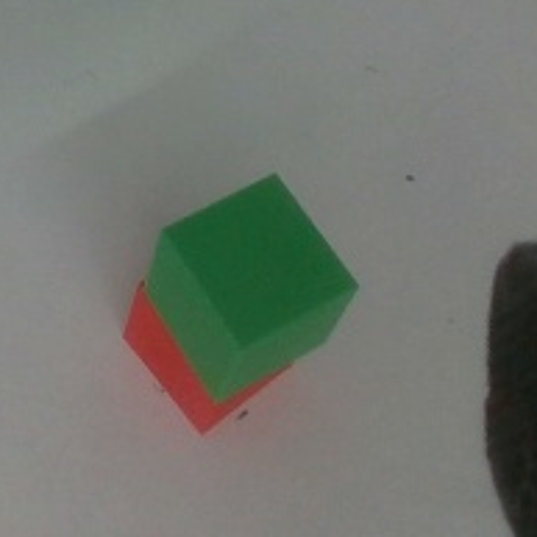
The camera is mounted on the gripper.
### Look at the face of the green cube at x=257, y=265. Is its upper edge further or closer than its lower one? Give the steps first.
Normal (right, down, forward): [0.15, -0.36, -0.92]
Result: further

